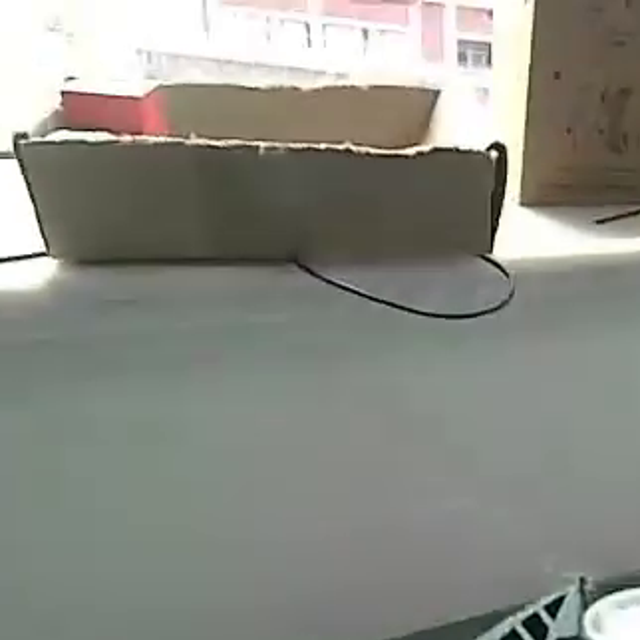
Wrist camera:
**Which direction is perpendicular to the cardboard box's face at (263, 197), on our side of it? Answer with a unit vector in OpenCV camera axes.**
(0.00, 0.60, -0.80)

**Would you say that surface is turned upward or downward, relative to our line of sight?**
Down.

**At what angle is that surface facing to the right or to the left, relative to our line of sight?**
3° left.

